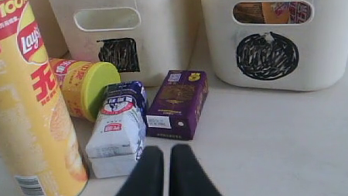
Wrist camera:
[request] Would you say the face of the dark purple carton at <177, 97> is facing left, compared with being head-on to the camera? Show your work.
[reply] Normal (right, down, forward): [-0.18, -0.78, -0.60]
Result: Yes.
